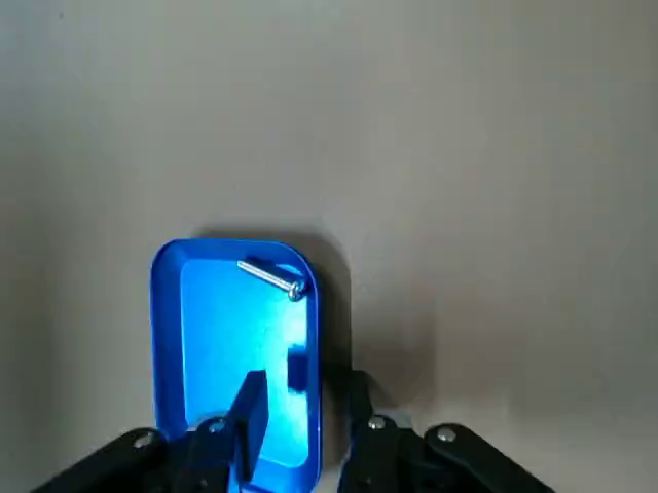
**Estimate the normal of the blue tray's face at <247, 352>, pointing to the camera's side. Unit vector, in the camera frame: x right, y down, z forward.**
x=-0.43, y=0.06, z=-0.90

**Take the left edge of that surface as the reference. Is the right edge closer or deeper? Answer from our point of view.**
closer

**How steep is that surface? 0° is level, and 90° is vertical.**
1 degree

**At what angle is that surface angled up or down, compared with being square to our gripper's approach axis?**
3 degrees up

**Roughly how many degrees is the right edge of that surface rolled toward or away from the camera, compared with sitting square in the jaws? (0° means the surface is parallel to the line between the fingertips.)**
25 degrees toward

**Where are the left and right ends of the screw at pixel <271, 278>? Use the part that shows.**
<237, 261> and <303, 294>

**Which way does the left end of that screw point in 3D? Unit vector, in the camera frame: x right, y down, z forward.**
x=-0.85, y=-0.36, z=0.38

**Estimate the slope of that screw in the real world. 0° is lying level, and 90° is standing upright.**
0 degrees

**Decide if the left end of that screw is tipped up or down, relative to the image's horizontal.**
up

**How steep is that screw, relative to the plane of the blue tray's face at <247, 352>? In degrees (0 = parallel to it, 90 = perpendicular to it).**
0 degrees

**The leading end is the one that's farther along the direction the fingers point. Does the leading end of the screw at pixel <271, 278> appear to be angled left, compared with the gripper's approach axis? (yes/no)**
yes

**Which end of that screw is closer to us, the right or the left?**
right

